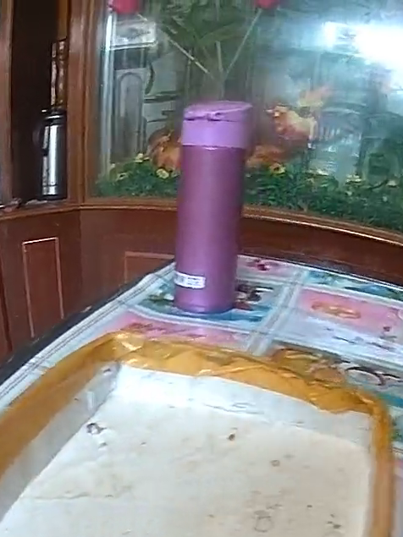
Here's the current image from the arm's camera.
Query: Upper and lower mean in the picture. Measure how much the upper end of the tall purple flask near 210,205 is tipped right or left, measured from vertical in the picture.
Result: Right by 6 degrees
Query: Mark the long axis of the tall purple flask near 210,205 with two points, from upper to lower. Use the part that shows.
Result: 222,100 and 200,313
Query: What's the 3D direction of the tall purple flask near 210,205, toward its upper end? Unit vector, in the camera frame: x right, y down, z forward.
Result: (0.08, -0.97, -0.24)
